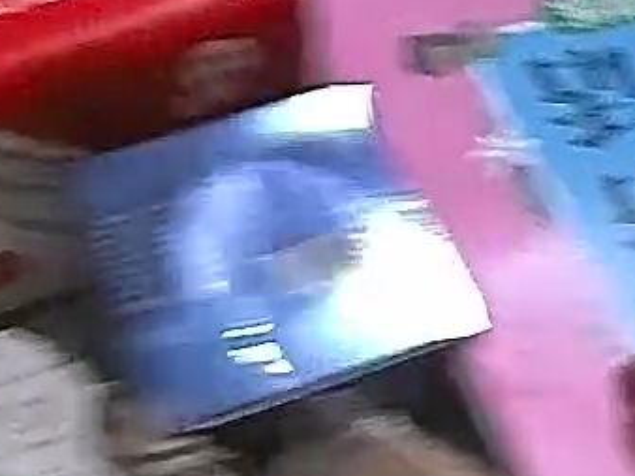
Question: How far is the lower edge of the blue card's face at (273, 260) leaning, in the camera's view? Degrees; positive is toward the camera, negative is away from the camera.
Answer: 29

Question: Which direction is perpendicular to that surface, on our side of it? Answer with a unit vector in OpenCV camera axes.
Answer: [0.06, -0.50, -0.86]

